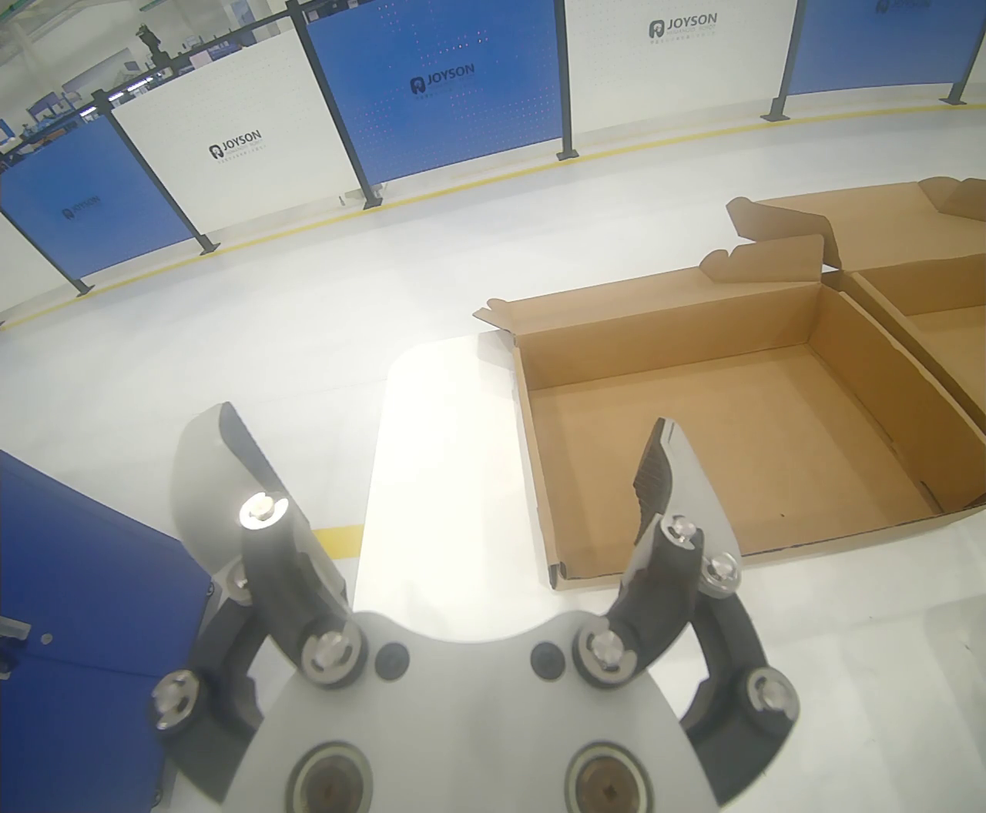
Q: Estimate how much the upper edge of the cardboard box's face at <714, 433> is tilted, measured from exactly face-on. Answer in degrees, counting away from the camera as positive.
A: 37
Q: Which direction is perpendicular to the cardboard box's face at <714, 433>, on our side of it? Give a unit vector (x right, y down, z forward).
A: x=-0.17, y=-0.63, z=-0.76
